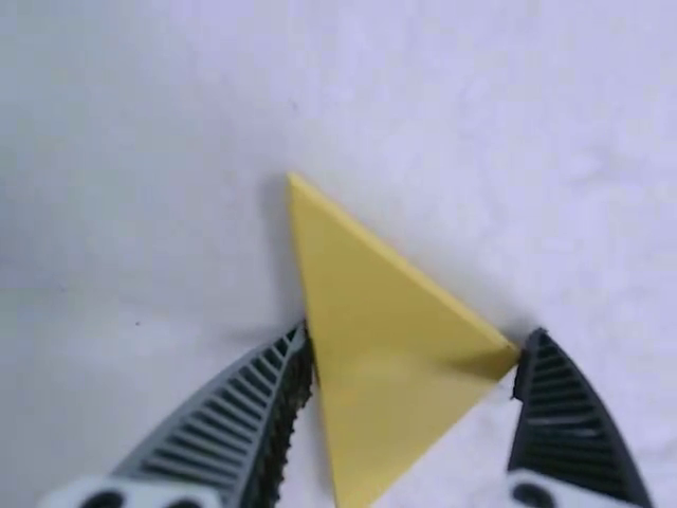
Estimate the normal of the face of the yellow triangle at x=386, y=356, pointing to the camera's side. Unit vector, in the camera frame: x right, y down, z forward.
x=-0.06, y=0.33, z=-0.94
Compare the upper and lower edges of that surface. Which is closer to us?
Upper
